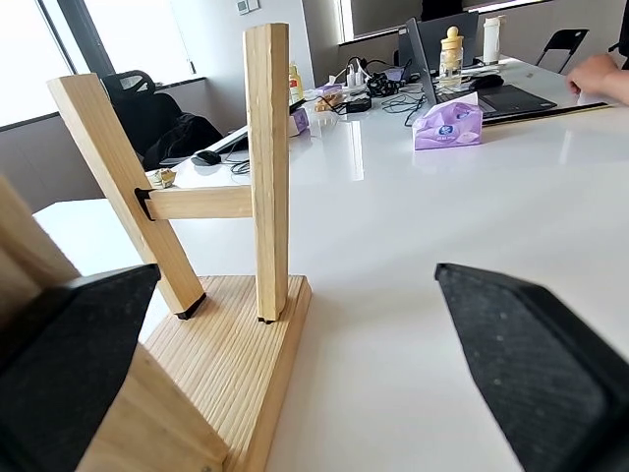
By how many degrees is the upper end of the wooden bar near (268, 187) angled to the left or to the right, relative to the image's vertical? 2° to the left
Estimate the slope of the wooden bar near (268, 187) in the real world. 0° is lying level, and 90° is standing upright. 76°
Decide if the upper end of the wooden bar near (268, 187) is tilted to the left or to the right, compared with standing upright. to the right
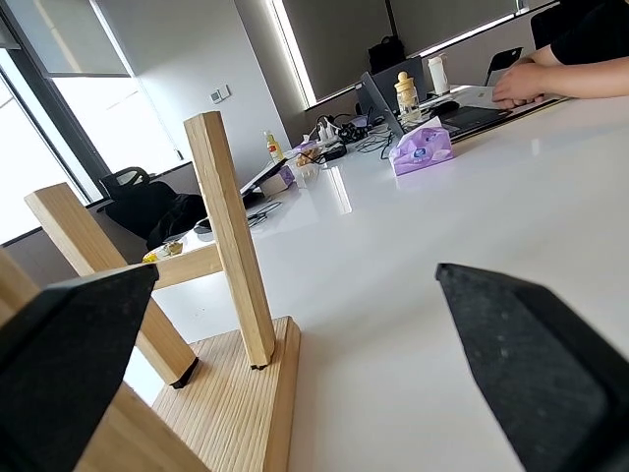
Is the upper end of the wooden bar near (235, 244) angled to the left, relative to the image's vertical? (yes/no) yes
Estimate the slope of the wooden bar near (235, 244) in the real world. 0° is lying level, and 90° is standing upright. 76°
